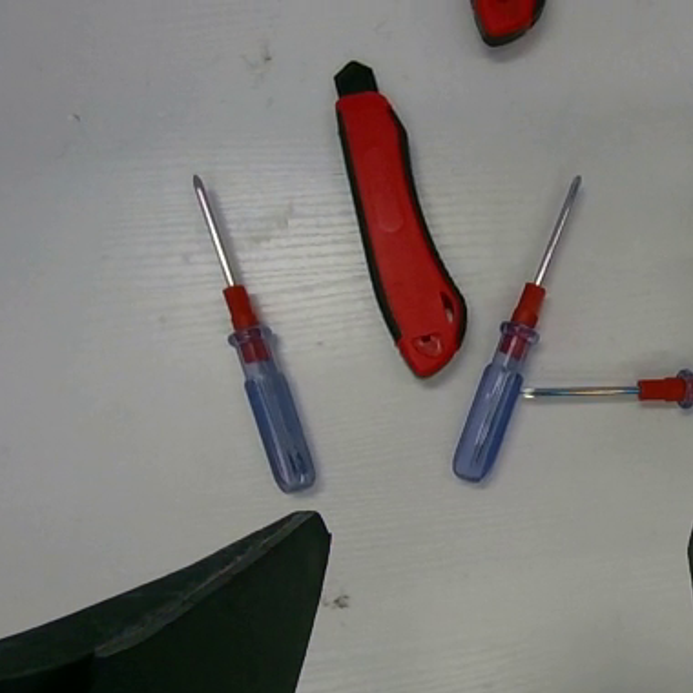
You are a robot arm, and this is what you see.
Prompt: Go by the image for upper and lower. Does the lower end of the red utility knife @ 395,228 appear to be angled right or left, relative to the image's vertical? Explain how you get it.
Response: Ends: lower 437,374; upper 347,63
Result: Right.

